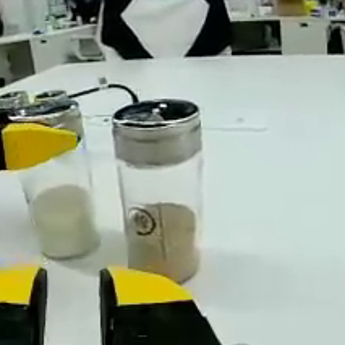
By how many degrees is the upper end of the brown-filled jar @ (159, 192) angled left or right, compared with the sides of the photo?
4° left.
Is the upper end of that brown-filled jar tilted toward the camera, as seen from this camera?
Yes.
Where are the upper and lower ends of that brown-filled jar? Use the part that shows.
(150, 99) and (164, 284)
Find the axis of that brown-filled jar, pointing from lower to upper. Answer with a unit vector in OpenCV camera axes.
x=-0.07, y=-0.89, z=-0.46
